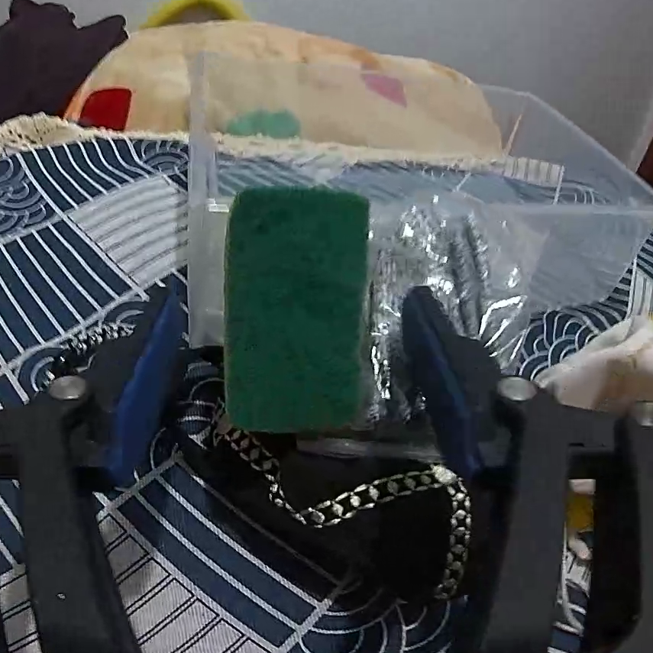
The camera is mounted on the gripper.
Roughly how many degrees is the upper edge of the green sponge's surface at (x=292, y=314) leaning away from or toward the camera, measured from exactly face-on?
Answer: 4° toward the camera
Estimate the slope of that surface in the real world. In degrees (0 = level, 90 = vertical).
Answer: 44°
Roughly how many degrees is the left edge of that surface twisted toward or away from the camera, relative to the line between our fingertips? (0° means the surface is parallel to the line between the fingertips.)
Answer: 6° toward the camera
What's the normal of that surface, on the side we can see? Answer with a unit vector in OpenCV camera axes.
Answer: x=0.18, y=0.09, z=-0.98
